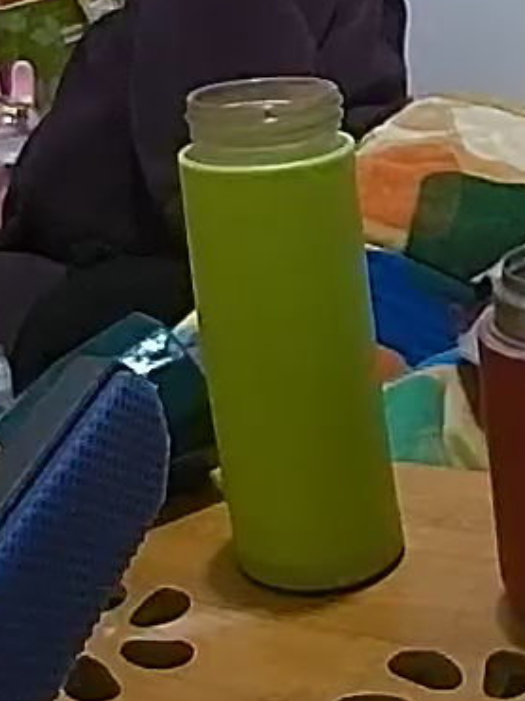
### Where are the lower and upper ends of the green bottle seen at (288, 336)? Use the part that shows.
(325, 591) and (264, 78)

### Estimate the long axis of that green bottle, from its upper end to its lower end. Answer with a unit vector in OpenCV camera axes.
x=0.10, y=0.92, z=0.37

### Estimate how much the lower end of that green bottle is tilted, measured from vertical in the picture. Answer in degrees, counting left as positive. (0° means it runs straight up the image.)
-7

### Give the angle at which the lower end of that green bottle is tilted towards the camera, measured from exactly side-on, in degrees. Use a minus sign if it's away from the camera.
-22

